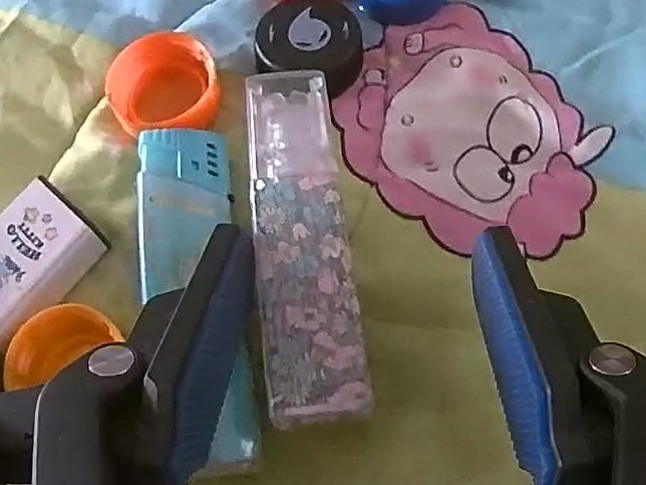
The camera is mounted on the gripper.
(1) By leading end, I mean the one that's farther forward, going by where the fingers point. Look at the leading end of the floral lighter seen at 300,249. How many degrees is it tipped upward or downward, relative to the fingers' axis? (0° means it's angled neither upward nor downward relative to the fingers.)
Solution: up by 37 degrees
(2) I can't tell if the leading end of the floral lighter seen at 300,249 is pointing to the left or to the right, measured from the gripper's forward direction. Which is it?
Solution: left
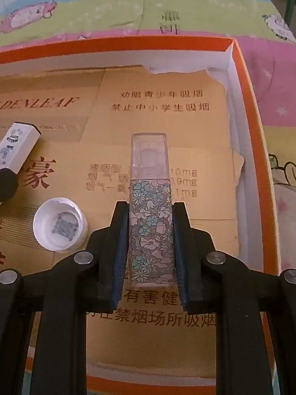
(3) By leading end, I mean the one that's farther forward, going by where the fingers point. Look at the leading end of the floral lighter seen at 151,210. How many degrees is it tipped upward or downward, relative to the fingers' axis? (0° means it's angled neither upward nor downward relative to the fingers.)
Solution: up by 40 degrees
